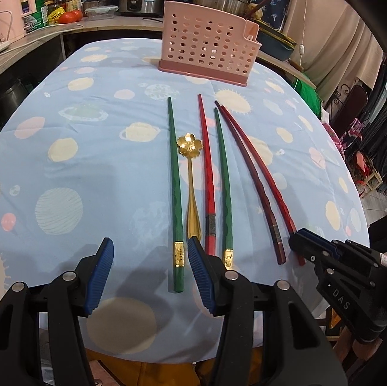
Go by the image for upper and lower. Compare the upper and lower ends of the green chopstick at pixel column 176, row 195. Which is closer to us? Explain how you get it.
Ends: upper column 169, row 97; lower column 178, row 292
Axis, lower to upper (right, down, forward): [-0.09, -0.87, 0.48]
Result: lower
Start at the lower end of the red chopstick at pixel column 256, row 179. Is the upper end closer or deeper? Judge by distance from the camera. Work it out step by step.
Ends: upper column 215, row 100; lower column 282, row 264
Axis, lower to upper (right, down, forward): [-0.21, -0.87, 0.44]
Result: deeper
